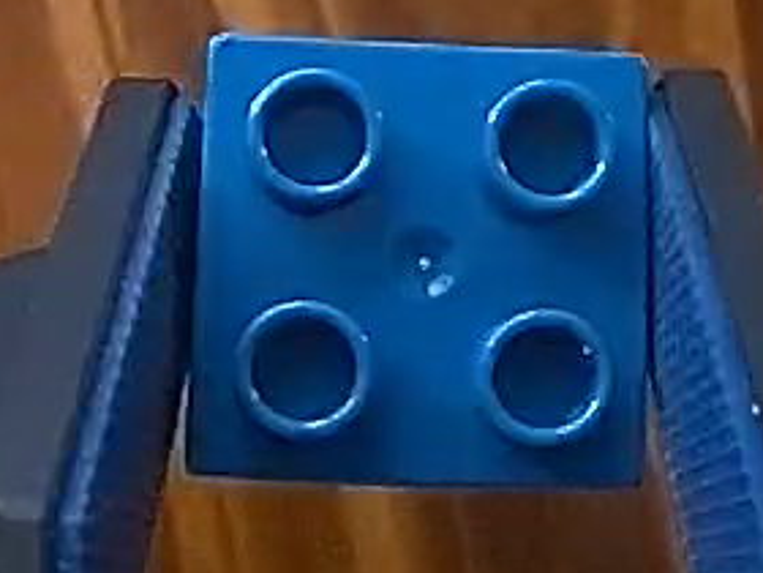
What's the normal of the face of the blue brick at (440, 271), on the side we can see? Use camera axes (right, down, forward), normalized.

[0.01, 0.00, -1.00]

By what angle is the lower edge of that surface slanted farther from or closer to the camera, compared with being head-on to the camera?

closer to the camera by 1°

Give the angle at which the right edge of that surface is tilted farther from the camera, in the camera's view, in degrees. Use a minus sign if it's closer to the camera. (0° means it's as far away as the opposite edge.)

2

